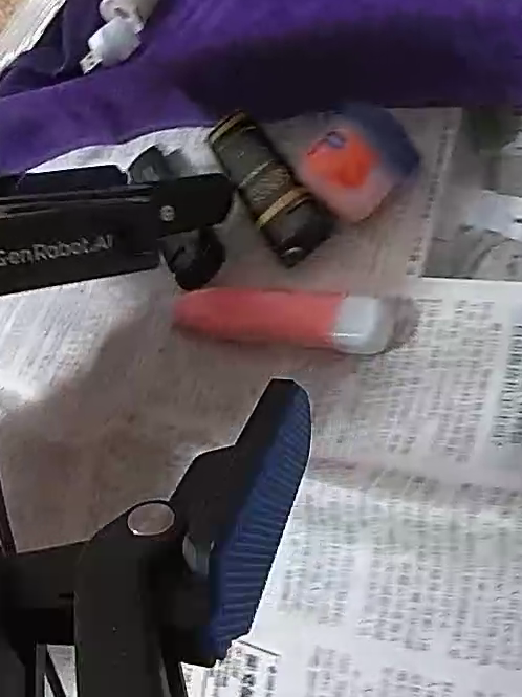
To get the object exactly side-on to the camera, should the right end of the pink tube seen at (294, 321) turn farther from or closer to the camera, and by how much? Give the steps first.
Ends: right (415, 328); left (173, 310)
Axis, left to right (right, down, forward): [0.81, 0.08, -0.59]
Result: turn it farther from the camera by 35 deg
